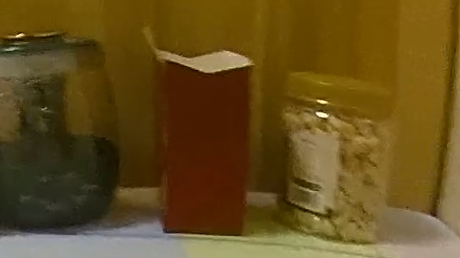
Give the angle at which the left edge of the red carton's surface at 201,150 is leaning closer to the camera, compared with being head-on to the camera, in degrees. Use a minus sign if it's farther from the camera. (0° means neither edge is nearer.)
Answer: 6
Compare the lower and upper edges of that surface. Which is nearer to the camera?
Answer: the upper edge
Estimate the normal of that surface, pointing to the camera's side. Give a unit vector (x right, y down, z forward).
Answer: (0.14, 0.18, -0.97)
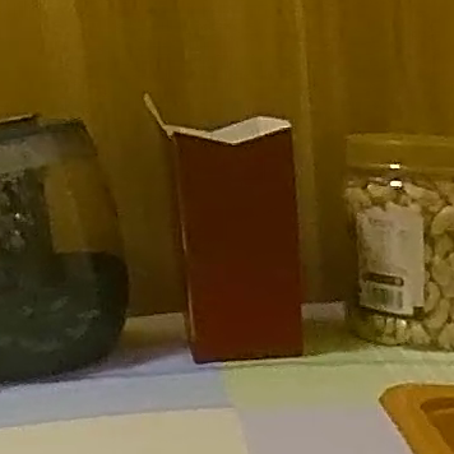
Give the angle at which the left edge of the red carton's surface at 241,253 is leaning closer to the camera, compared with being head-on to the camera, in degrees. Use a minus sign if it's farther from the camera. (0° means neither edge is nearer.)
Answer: 6
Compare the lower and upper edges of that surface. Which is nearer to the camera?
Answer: the upper edge
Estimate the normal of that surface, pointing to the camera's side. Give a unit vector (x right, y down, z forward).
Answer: (0.10, 0.15, -0.98)
